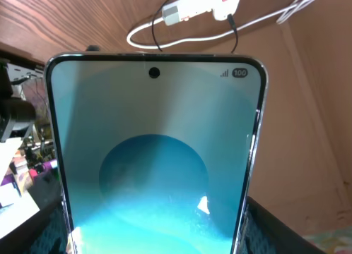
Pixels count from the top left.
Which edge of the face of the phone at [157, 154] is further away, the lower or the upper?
Lower
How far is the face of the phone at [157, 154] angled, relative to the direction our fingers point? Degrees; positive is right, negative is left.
-2
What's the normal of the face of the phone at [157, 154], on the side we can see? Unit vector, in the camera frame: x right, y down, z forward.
(0.05, 0.31, -0.95)
